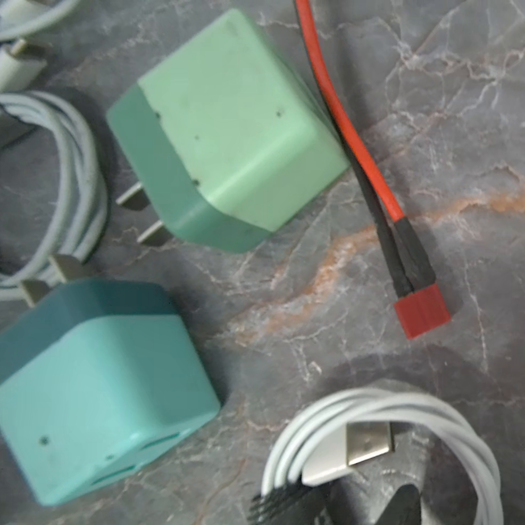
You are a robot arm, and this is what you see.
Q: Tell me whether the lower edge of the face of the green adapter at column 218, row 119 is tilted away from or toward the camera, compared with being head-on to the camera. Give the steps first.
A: Normal (right, down, forward): [-0.59, -0.14, -0.79]
Result: toward the camera
